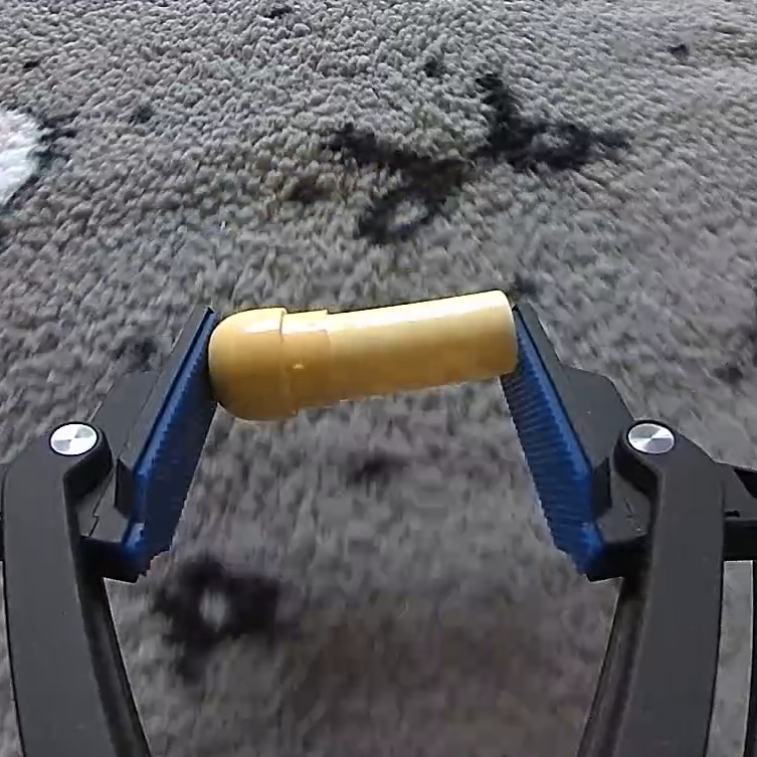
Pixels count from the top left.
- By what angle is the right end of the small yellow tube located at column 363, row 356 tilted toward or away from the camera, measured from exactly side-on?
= 1° away.
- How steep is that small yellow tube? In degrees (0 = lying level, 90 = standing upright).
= 2°.
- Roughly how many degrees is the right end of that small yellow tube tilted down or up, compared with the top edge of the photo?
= 8° up.
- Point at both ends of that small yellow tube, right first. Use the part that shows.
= column 516, row 329 and column 209, row 374
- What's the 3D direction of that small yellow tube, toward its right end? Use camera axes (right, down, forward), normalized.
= [0.99, -0.15, 0.04]
